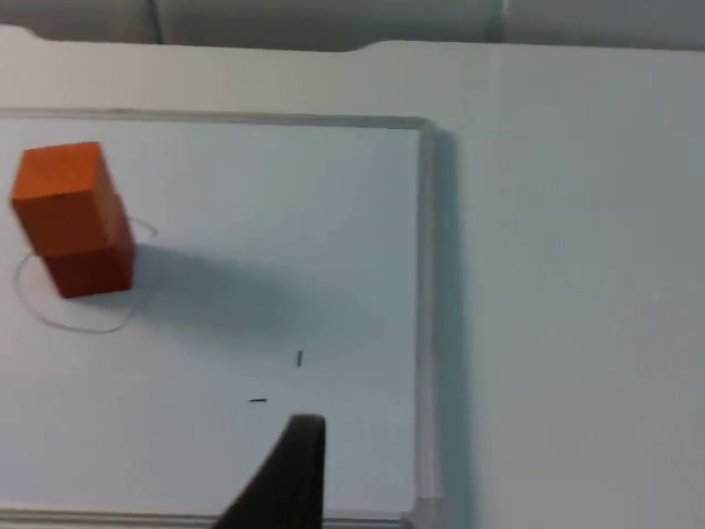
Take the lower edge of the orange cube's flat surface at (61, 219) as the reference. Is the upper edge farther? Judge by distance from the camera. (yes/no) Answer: no
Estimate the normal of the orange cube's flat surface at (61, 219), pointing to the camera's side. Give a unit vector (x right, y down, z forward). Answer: (0.24, 0.72, -0.65)
